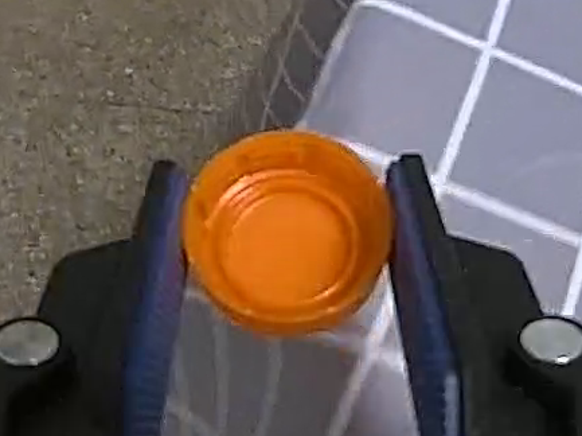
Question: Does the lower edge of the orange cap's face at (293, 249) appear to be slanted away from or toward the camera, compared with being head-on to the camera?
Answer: Toward the camera

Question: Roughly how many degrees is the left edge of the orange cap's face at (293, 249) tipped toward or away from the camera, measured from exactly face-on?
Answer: 0°

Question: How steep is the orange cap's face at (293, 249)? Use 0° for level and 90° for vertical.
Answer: 12°

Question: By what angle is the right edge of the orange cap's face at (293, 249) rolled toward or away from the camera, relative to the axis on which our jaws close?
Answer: Toward the camera by 2°

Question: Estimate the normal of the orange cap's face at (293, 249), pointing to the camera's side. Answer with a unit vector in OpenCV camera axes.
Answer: (0.00, -0.27, -0.96)

